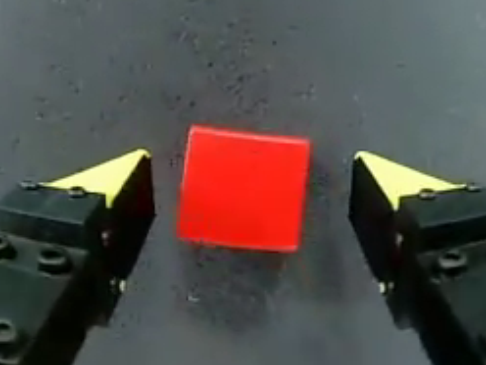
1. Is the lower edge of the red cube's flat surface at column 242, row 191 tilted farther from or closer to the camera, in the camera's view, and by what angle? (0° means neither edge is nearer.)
3° farther from the camera
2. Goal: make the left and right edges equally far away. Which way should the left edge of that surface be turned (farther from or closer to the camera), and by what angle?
turn it 1° farther from the camera
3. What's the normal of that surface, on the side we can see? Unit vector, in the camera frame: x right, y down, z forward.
[0.01, 0.03, -1.00]
